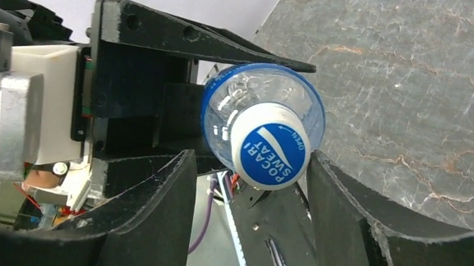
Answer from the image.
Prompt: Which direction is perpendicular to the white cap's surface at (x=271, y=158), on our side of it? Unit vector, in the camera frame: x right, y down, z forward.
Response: (-0.02, 0.28, -0.96)

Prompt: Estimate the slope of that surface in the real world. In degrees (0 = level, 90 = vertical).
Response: 68°.

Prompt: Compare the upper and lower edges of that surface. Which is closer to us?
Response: Upper.

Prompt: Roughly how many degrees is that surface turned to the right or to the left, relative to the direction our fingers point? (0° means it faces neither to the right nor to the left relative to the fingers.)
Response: 2° right.

